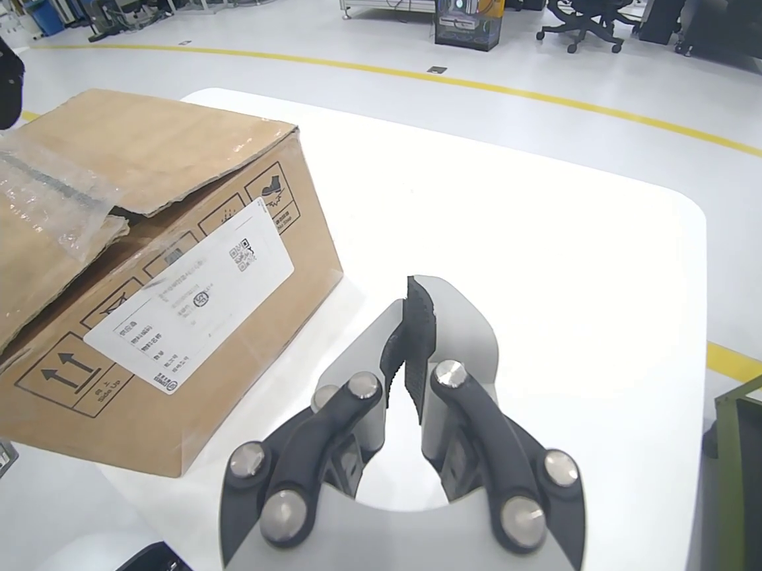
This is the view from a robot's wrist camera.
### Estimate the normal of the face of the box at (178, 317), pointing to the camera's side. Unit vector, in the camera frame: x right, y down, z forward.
x=0.84, y=0.34, z=-0.43

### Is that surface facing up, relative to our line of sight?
No.

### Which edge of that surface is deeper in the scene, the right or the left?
Right.

